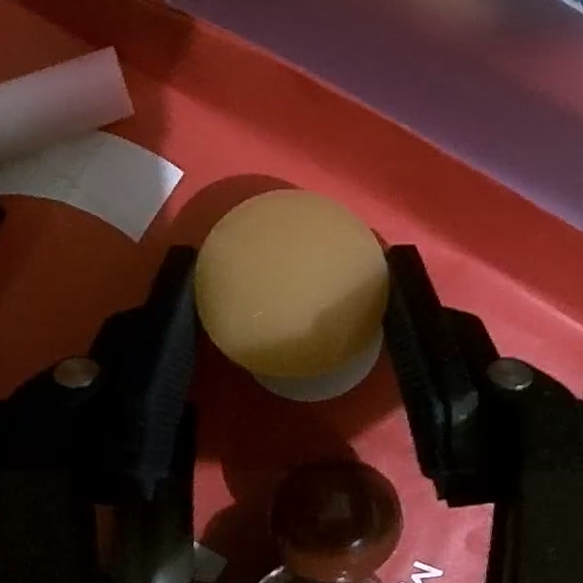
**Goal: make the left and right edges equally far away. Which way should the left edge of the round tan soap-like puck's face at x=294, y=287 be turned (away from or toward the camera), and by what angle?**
Turn it 3° toward the camera

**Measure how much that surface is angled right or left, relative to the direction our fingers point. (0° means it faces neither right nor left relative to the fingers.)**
5° left

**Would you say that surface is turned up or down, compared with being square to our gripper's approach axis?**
Up

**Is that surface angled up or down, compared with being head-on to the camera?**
Up

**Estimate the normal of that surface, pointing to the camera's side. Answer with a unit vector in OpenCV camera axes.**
x=-0.05, y=-0.23, z=-0.97

